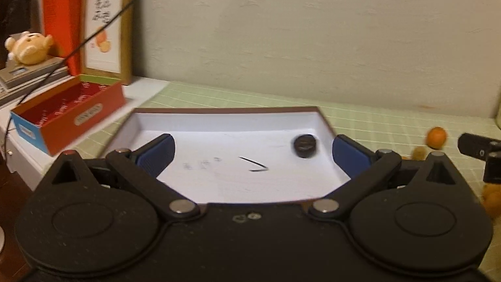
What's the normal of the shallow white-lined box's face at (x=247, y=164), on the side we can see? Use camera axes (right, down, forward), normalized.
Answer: (0.01, -0.82, -0.58)
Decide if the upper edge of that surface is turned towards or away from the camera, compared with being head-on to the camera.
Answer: Away from the camera.
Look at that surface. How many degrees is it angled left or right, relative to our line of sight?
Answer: 0°.
